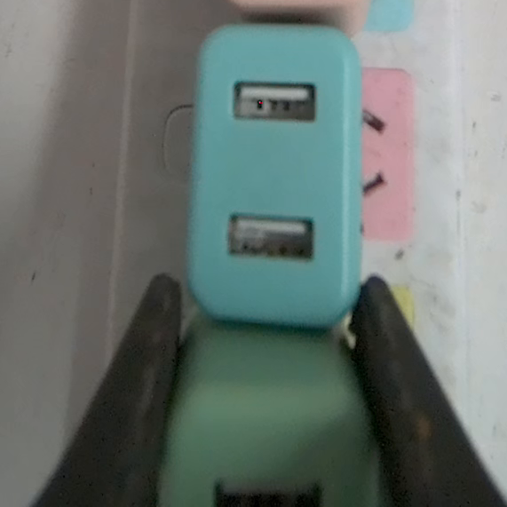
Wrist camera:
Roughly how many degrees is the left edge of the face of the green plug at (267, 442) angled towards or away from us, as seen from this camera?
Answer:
Away by 5 degrees
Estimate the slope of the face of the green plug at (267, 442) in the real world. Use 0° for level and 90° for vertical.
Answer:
2 degrees
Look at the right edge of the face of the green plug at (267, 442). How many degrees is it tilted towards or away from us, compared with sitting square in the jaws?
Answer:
Towards by 5 degrees
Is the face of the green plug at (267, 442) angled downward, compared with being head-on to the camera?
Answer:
Yes
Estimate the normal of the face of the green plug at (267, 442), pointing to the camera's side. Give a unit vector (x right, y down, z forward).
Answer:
[-0.09, 0.25, -0.96]
